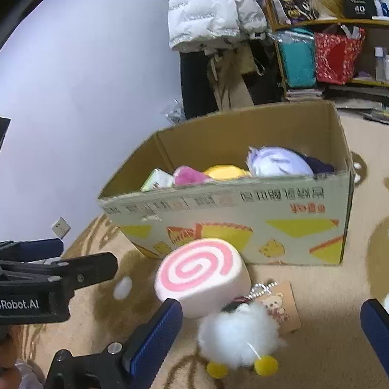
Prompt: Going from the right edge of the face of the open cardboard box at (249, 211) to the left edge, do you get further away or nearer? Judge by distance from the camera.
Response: Further away.

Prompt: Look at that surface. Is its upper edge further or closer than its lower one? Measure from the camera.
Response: Closer.

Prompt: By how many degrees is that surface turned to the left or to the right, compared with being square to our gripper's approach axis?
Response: 8 degrees to the left.

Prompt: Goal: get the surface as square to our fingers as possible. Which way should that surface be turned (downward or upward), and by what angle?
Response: Turn it 40 degrees upward.

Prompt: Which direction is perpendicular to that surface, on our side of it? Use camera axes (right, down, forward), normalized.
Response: [-0.33, 0.69, -0.64]

